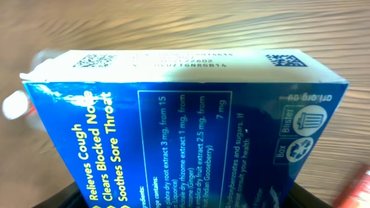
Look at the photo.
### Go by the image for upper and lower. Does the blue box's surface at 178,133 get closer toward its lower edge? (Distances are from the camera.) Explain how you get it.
Normal (right, down, forward): [-0.01, 0.44, -0.90]
Result: No

